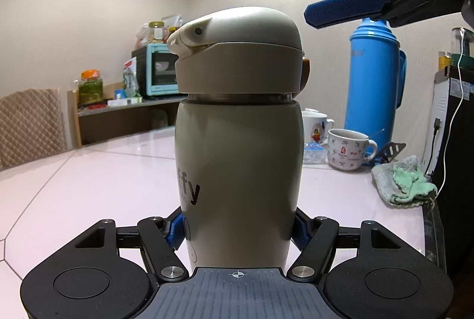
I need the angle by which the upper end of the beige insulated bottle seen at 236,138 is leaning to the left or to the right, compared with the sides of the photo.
4° left.

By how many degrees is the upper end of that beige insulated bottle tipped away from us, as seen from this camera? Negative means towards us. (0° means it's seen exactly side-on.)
-18

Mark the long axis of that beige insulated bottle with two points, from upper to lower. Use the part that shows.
227,7 and 244,270

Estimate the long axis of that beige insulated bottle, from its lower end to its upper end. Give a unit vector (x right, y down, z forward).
(-0.06, -0.95, -0.30)

